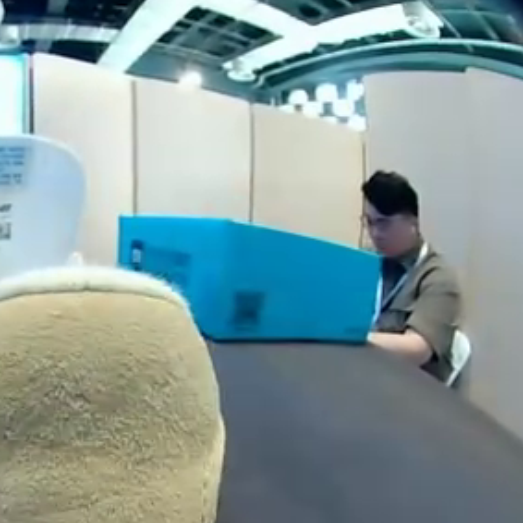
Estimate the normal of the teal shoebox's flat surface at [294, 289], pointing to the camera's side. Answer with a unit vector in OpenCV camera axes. x=0.62, y=0.14, z=-0.77
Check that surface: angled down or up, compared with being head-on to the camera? down
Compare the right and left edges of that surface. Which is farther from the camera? the right edge
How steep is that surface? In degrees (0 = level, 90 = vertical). 90°
